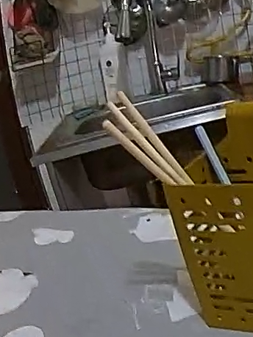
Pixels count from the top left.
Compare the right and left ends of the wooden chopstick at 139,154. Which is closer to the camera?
The left end
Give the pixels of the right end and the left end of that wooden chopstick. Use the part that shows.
176,187 and 103,121
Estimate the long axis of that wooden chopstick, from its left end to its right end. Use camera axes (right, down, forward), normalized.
[0.74, 0.60, 0.31]
